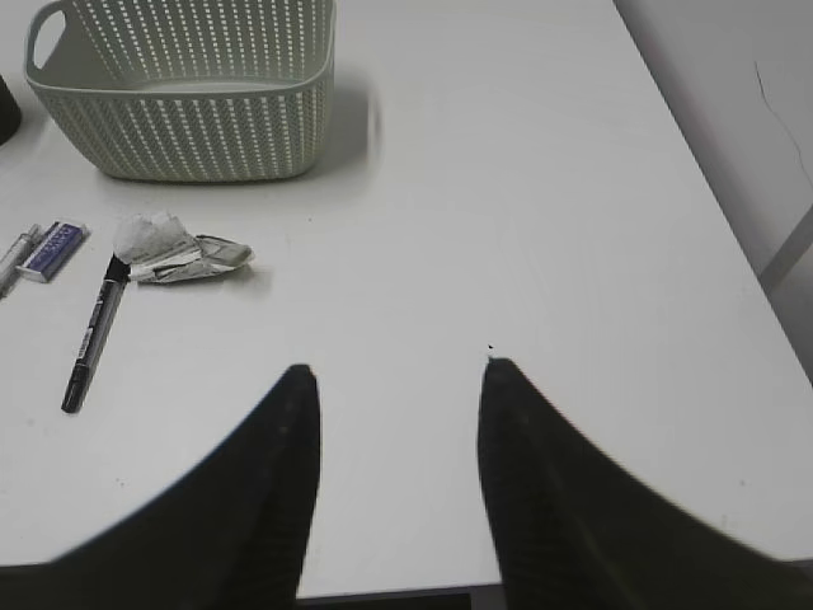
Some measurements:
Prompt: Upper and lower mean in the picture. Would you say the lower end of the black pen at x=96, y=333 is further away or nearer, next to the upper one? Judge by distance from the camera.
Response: nearer

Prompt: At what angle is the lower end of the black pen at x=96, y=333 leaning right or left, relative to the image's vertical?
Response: left by 20°

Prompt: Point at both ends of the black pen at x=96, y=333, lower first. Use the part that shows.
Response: x=68, y=412 and x=123, y=258

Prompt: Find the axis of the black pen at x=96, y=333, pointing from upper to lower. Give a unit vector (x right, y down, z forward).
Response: [0.00, 0.82, -0.57]

